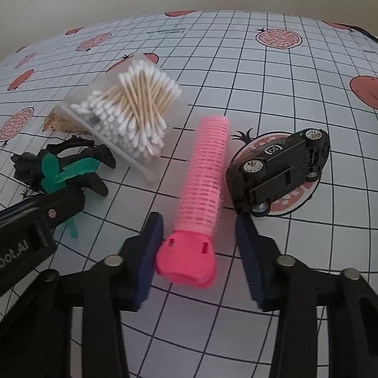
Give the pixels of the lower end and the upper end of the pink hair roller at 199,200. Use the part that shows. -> 181,284 and 217,115
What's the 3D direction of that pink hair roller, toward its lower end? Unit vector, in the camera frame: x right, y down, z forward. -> (-0.20, 0.80, -0.56)
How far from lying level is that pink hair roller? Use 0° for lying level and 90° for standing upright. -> 8°
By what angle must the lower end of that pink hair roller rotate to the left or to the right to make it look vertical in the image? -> turn it to the right by 12°
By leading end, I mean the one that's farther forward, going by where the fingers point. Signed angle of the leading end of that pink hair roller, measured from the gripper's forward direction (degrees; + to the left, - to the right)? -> -12
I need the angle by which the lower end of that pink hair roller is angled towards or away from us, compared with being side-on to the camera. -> towards us by 38°
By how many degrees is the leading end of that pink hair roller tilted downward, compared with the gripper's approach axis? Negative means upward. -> -32
